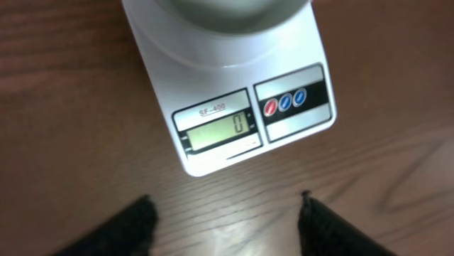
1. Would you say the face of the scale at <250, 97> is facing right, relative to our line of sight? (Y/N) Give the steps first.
Normal (right, down, forward): (0.20, 0.17, -0.97)
Result: Y
